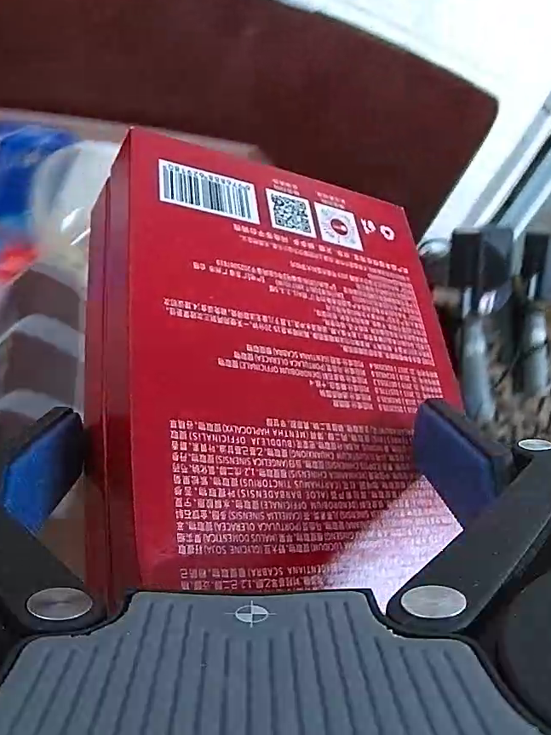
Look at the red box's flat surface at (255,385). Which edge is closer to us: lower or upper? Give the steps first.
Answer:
Normal (right, down, forward): (0.47, -0.41, -0.78)
Result: lower
